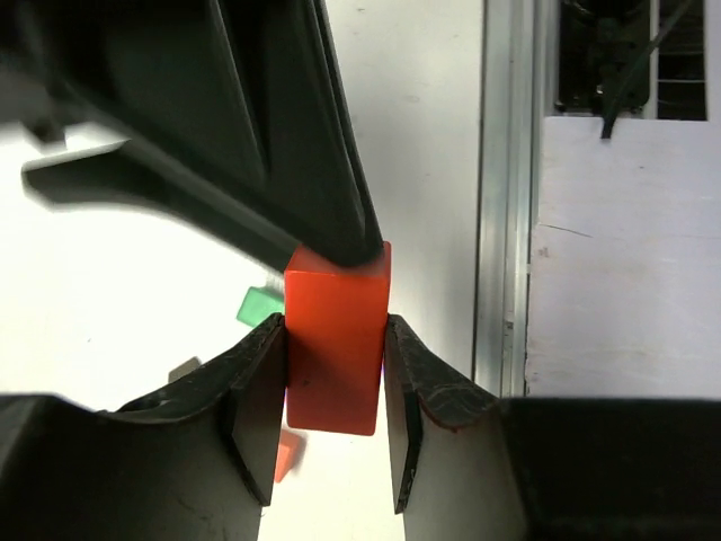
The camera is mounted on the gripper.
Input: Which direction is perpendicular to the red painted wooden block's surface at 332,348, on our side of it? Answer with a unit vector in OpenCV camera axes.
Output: [-0.02, 0.45, -0.90]
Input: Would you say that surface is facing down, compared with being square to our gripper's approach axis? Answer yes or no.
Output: no
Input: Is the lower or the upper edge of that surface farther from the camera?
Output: the lower edge
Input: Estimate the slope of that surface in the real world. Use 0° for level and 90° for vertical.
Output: 32°
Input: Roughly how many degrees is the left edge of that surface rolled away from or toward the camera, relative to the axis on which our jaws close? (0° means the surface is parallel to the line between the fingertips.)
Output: 1° away from the camera
